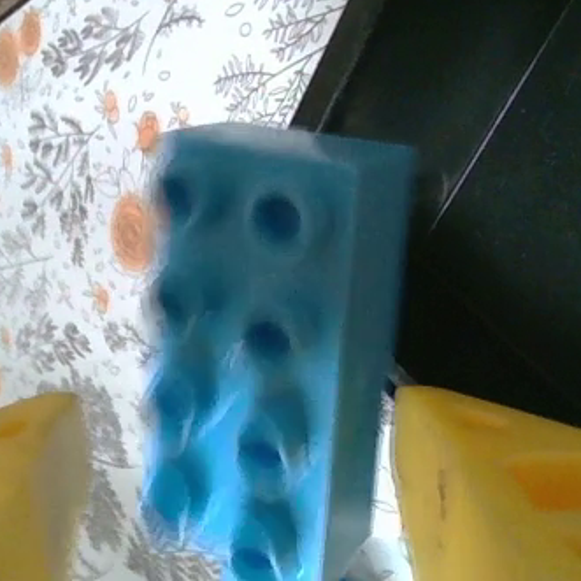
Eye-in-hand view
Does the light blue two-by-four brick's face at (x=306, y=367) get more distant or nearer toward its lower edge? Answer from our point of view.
More distant
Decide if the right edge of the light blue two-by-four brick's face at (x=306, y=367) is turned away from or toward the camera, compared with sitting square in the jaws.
Toward
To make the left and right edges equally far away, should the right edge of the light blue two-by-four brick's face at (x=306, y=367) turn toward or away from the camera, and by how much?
Turn it 17° away from the camera
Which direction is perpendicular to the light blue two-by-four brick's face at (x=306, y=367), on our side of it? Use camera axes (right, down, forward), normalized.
x=-0.29, y=0.35, z=-0.89
